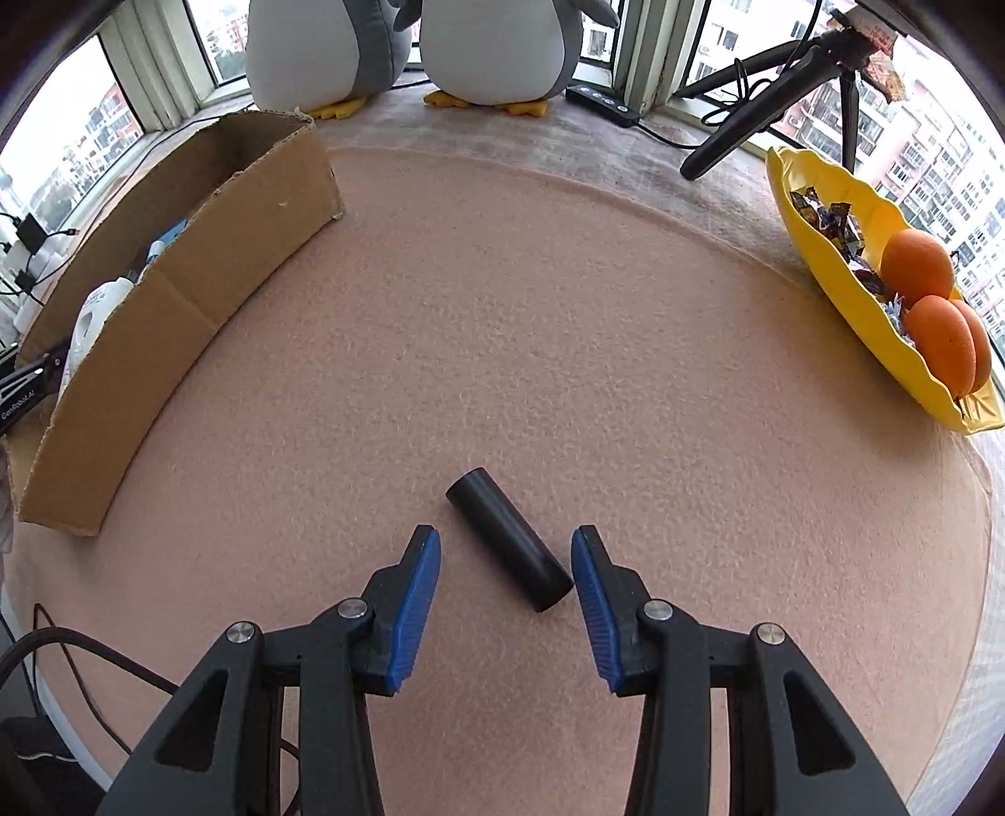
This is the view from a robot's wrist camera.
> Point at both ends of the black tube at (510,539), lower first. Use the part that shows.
(559,600) and (462,476)
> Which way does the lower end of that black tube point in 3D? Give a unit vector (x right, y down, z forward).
(0.61, 0.75, -0.27)
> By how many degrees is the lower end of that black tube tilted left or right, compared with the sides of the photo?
Right by 38°
